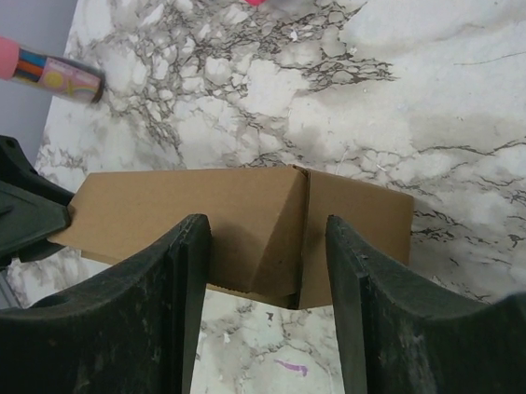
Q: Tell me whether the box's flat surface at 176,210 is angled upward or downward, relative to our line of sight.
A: up
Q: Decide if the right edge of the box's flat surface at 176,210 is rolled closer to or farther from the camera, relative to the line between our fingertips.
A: closer
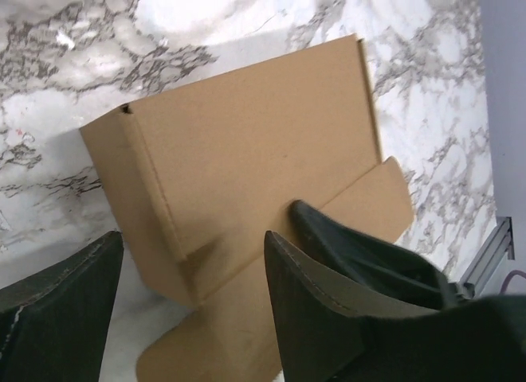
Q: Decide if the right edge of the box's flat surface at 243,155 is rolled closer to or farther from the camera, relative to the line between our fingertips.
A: farther
